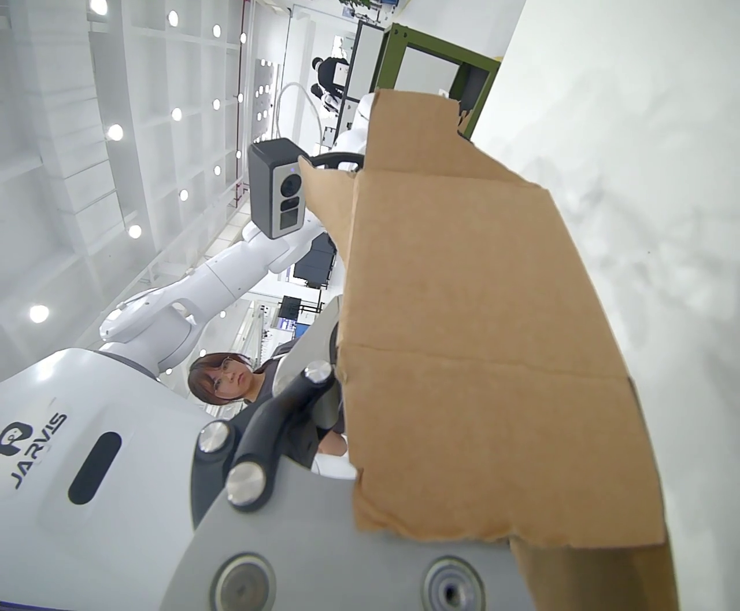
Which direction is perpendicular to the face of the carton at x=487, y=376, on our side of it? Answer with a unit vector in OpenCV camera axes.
(0.00, -0.52, -0.85)

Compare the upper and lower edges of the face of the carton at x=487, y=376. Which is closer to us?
The lower edge.

